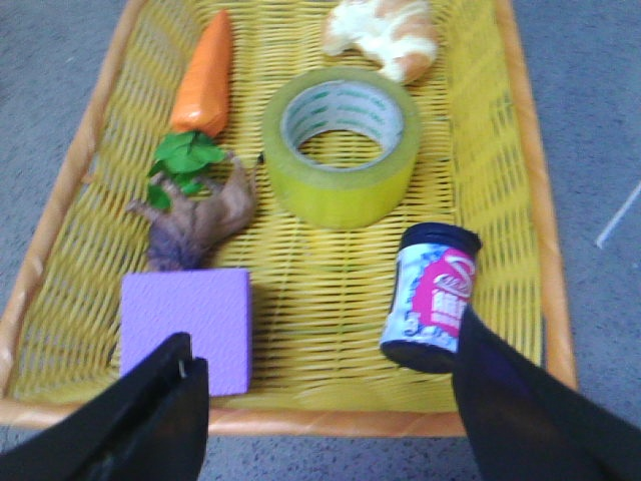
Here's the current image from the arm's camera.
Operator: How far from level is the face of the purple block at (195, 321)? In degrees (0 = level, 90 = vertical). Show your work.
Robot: Normal (right, down, forward): (0.10, -0.13, -0.99)
Up: (0.02, -0.51, -0.86)
Result: 24 degrees.
